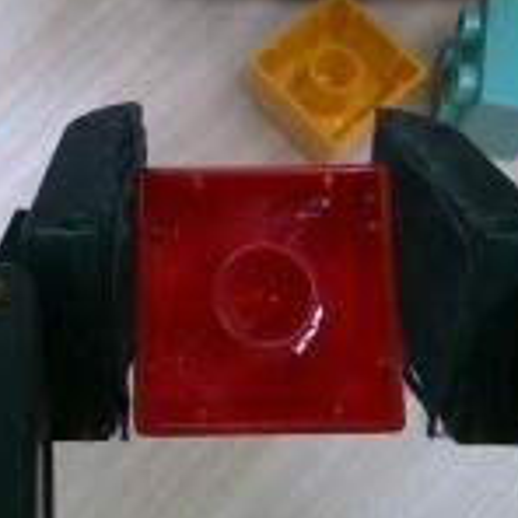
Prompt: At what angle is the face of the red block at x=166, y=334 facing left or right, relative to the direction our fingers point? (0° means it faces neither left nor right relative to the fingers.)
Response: 1° right

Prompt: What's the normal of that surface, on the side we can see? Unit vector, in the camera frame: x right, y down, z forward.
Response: x=0.09, y=-0.14, z=-0.99

